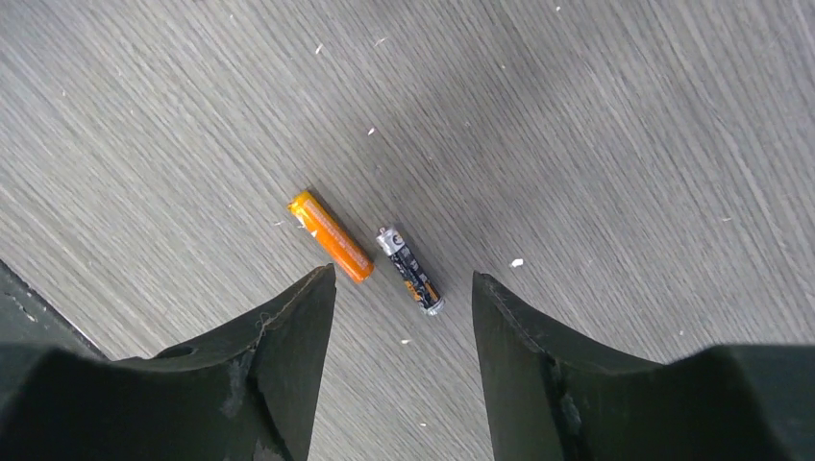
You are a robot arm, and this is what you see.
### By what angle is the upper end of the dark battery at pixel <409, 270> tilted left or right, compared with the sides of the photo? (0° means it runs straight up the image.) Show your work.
Ends: upper <383, 226>; lower <437, 313>
Result: 32 degrees left.

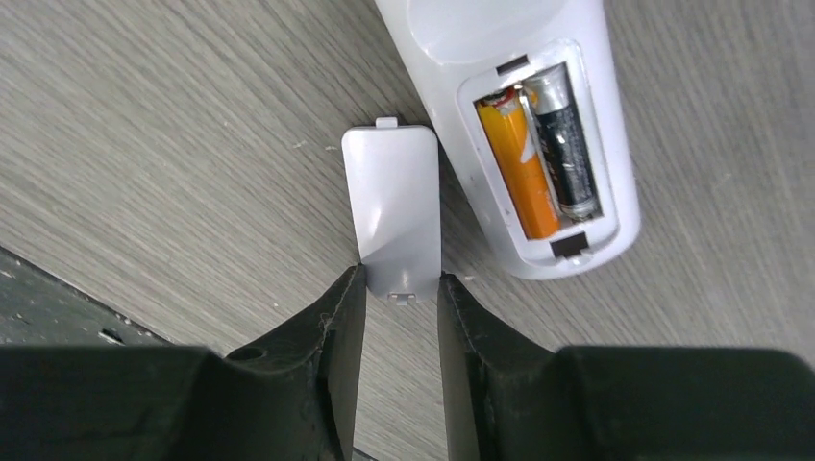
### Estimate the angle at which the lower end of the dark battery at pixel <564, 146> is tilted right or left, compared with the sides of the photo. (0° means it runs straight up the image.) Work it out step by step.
Ends: lower <582, 220>; upper <545, 69>
Result: 14 degrees right.

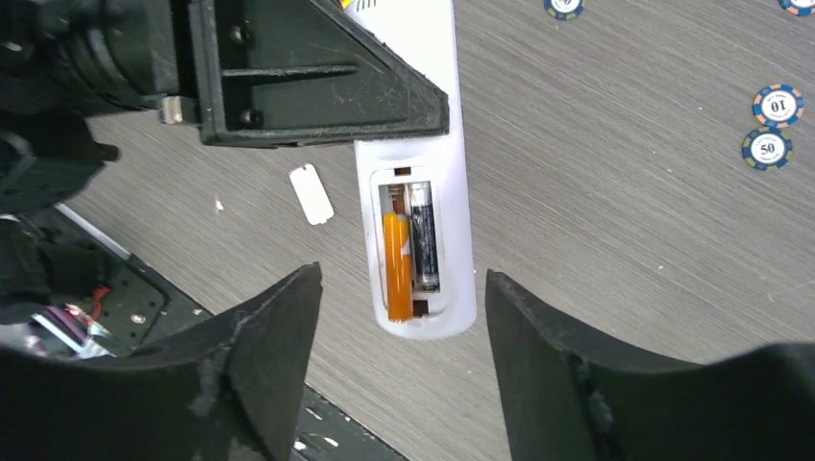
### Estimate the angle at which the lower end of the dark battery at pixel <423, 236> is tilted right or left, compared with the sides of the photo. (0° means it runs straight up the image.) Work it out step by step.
Ends: lower <429, 290>; upper <417, 183>
Result: 6 degrees right.

